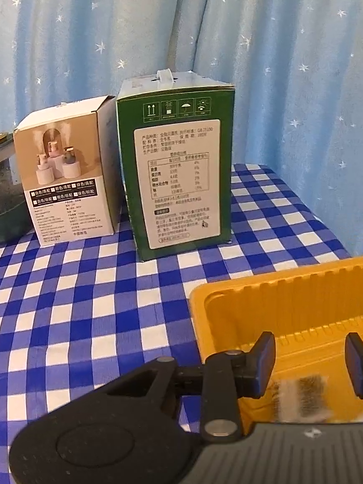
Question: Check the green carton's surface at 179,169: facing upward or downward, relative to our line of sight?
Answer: Down.

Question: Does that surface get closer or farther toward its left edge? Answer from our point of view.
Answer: Closer.

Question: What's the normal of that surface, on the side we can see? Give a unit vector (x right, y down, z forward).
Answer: [0.18, 0.54, -0.82]

